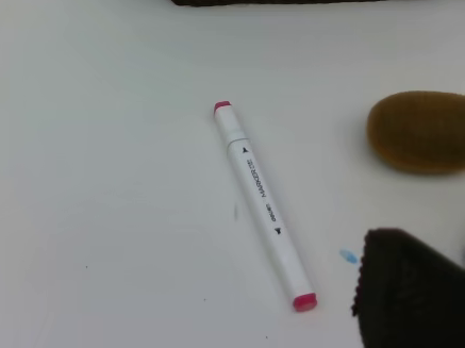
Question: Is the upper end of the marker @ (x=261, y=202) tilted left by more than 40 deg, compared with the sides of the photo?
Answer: No.

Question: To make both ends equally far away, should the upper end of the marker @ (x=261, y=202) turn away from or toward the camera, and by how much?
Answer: Turn it 27 deg toward the camera.

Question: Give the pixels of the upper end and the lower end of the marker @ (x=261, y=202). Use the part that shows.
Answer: (x=218, y=102) and (x=307, y=310)

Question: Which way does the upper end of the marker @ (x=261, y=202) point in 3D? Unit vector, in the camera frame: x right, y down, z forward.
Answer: x=-0.32, y=-0.81, z=0.48

